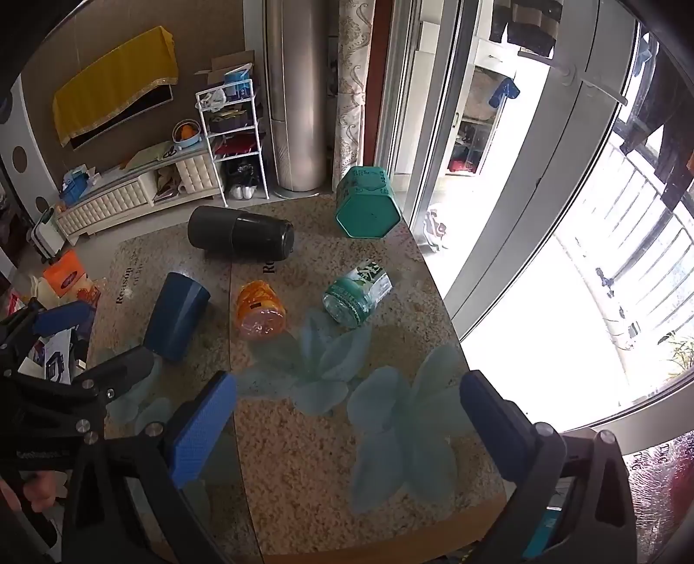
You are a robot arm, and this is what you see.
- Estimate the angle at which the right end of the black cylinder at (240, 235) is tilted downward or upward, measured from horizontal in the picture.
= 11 degrees down
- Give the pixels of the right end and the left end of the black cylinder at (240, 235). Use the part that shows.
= (293, 245) and (187, 225)
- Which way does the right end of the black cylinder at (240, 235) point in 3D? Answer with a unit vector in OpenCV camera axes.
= [0.97, 0.23, 0.03]
